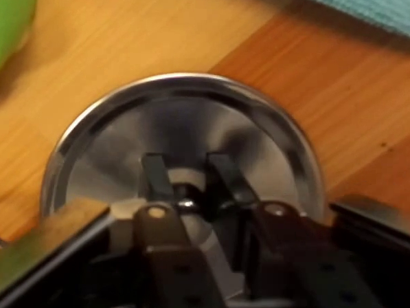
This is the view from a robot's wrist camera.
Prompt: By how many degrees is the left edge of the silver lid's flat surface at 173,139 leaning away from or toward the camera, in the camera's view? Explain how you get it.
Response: Normal (right, down, forward): (0.11, 0.36, -0.92)
Result: 3° toward the camera

